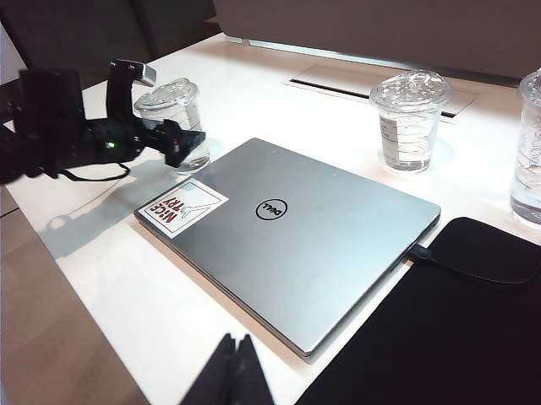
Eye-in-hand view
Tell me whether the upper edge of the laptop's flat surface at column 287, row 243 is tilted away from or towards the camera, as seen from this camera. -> away from the camera
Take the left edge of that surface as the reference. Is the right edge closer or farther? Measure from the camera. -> closer
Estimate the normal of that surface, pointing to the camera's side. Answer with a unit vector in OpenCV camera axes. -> (-0.18, -0.76, -0.62)
